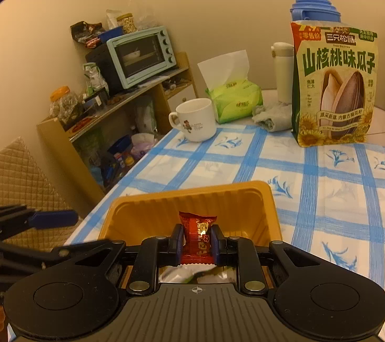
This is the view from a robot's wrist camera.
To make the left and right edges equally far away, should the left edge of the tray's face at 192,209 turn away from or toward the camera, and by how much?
Turn it toward the camera by 10 deg.

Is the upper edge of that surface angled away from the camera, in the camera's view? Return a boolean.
False

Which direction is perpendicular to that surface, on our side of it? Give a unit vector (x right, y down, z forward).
x=-0.15, y=0.41, z=-0.90

